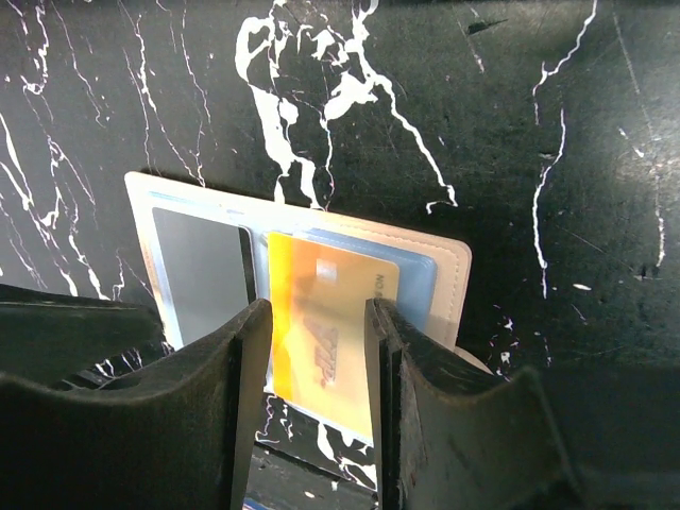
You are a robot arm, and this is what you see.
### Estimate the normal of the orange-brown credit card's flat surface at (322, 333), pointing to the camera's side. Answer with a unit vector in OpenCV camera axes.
[-0.44, 0.40, -0.81]

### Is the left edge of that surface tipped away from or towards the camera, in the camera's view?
away from the camera

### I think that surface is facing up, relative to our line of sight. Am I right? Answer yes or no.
no

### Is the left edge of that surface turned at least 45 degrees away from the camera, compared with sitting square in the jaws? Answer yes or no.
no

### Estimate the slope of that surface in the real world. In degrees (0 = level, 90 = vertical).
3 degrees

